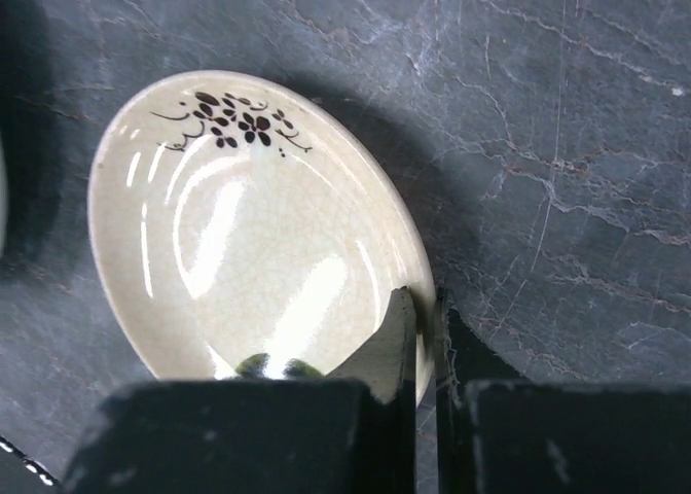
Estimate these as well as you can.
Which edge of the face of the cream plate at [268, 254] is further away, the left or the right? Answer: Left.
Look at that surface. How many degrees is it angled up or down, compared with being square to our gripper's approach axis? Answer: Up by 32 deg.
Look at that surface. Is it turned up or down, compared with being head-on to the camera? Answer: Down.
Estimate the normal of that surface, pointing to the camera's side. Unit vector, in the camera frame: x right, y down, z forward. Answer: [-0.44, 0.32, -0.84]
